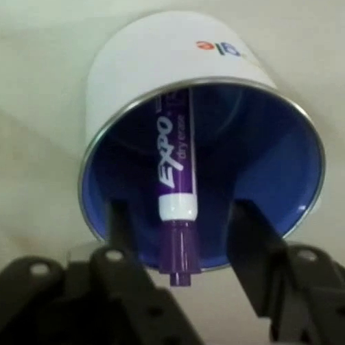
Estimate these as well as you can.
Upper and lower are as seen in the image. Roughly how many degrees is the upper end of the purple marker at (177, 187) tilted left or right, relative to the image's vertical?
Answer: 2 degrees left
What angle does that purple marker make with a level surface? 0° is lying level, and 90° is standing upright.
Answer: 46 degrees
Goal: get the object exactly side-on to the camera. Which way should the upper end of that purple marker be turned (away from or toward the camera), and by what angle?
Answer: turn it 9 degrees toward the camera
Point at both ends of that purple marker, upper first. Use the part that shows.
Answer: (173, 90) and (181, 285)
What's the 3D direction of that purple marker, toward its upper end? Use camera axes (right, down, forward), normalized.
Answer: (-0.04, -0.98, 0.19)
